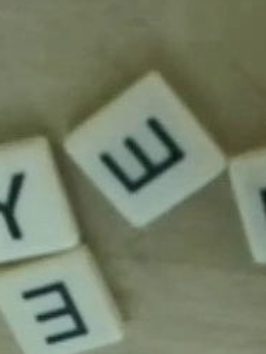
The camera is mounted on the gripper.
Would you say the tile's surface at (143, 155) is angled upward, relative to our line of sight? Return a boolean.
false
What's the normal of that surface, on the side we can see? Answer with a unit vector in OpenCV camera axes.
(-0.13, 0.41, -0.90)
